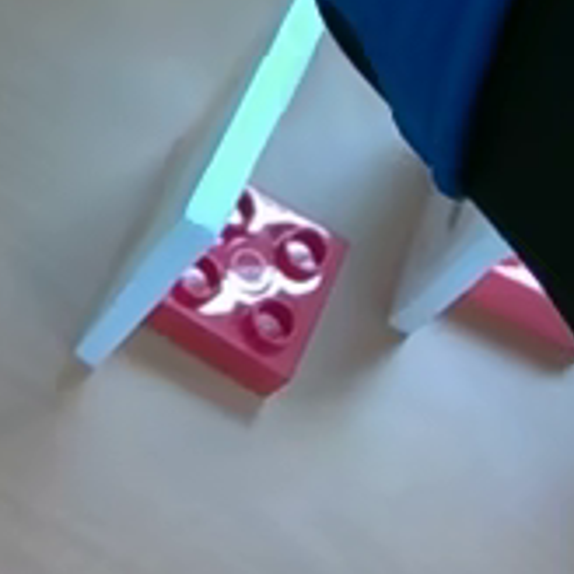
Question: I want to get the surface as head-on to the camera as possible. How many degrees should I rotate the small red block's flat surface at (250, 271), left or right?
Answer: turn it left by 7°

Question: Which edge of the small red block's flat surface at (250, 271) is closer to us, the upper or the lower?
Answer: lower

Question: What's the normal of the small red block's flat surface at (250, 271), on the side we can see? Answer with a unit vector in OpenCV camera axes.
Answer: x=0.14, y=-0.32, z=-0.94

